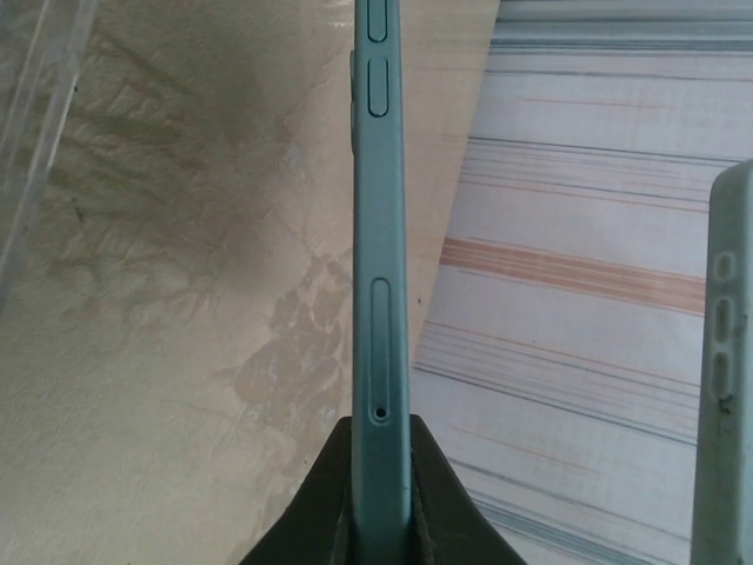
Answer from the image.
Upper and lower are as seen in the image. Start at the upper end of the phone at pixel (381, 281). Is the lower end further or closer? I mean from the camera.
closer

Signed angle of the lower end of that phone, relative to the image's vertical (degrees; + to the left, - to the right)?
-1

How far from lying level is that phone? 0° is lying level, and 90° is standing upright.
15°

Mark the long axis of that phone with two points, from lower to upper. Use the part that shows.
(384, 563) and (378, 0)

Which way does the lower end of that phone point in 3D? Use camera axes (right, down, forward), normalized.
(0.01, 0.99, -0.16)

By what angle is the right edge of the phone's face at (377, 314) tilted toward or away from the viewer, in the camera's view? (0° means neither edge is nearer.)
5° away

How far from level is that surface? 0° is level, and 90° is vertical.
67°

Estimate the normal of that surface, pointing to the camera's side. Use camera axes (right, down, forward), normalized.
(0.08, -0.16, -0.98)

